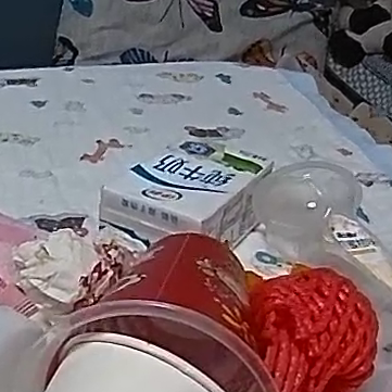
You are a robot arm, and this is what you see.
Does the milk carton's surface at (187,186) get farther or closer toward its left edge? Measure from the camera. Closer
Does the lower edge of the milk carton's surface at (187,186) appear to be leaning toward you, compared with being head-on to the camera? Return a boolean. True
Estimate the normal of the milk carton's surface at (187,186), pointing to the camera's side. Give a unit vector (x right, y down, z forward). [0.10, -0.90, -0.43]
